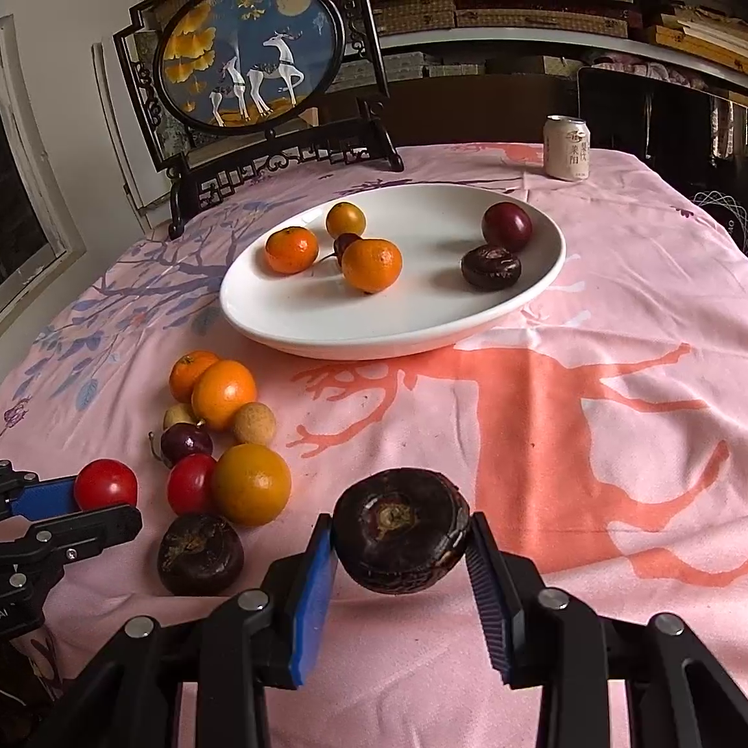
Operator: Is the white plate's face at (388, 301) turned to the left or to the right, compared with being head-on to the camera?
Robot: left
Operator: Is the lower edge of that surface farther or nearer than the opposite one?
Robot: nearer
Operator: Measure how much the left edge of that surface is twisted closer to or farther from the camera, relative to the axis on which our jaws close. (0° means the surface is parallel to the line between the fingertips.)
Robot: farther by 8 deg
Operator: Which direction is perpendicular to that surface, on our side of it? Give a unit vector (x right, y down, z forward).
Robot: x=-0.19, y=-0.70, z=-0.68
